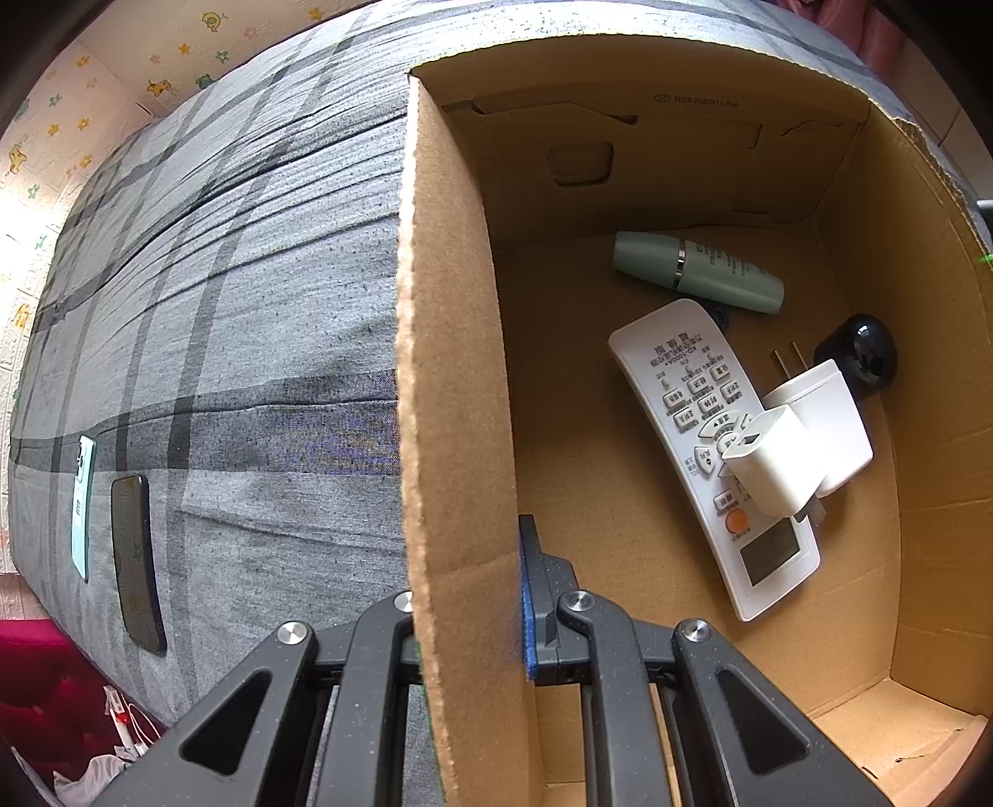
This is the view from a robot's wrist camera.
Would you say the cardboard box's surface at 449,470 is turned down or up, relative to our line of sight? up
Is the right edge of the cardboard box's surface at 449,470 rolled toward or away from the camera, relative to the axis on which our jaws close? away
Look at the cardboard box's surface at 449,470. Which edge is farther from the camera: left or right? right
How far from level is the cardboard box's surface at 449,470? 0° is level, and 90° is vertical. 75°
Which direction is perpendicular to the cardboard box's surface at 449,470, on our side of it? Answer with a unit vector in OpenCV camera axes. [0.90, -0.20, -0.39]
